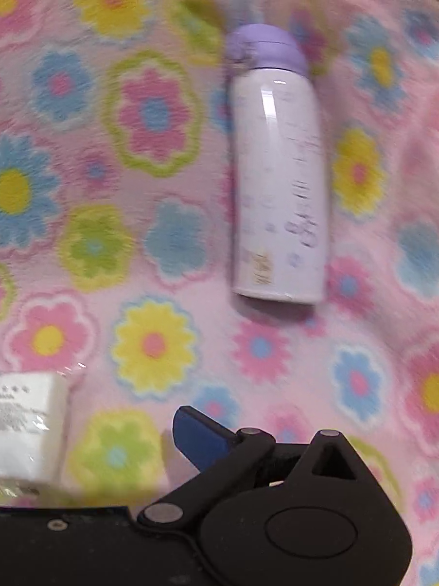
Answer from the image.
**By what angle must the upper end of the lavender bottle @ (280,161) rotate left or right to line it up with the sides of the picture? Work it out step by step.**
Ends: upper (256,23); lower (280,301)
Result: Turn it 5 degrees right.

